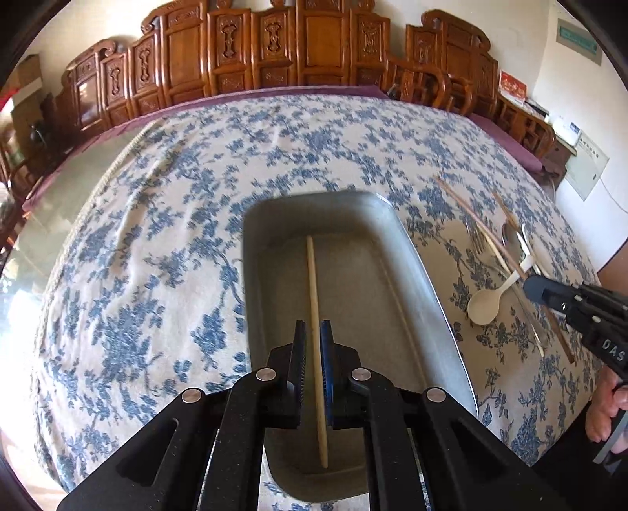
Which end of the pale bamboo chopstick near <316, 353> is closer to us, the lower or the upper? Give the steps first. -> Ends: upper <310, 235>; lower <323, 468>
Axis, lower to upper (right, down, forward): x=-0.05, y=-0.80, z=0.59
Result: Lower.
